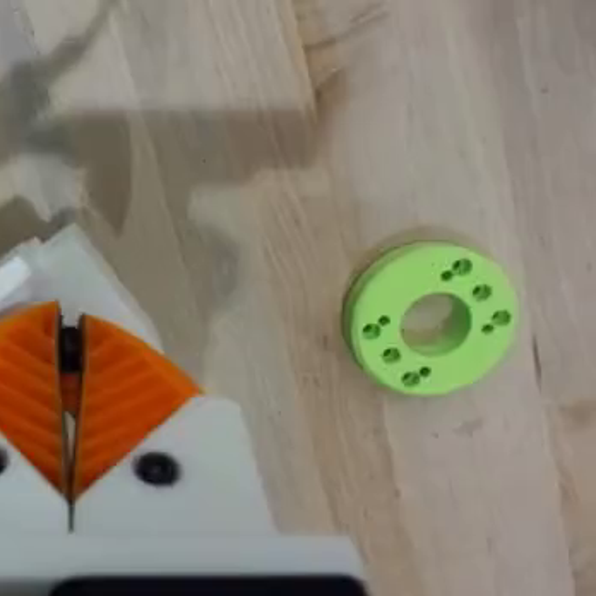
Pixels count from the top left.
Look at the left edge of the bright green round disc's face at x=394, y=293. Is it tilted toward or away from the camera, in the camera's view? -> toward
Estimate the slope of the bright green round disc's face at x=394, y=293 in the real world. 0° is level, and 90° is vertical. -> 0°
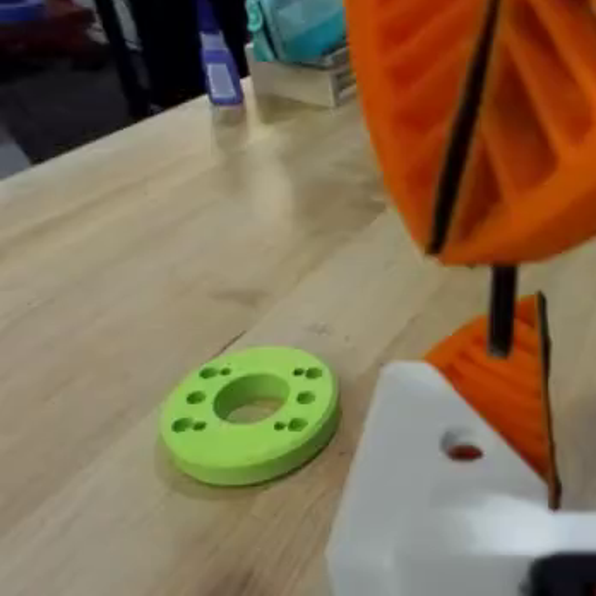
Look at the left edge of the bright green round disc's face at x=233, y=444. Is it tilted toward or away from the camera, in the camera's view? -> away
